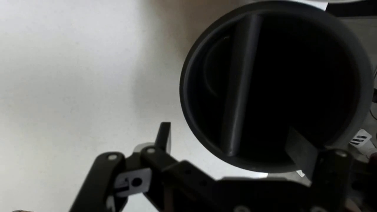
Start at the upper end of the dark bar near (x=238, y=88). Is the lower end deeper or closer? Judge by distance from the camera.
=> Deeper
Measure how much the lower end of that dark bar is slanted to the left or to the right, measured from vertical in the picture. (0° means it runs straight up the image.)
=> To the left by 9°
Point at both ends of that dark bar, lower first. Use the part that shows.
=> (x=228, y=156) and (x=249, y=14)
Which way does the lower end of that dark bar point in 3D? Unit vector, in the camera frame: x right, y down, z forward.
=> (-0.06, 0.93, 0.35)
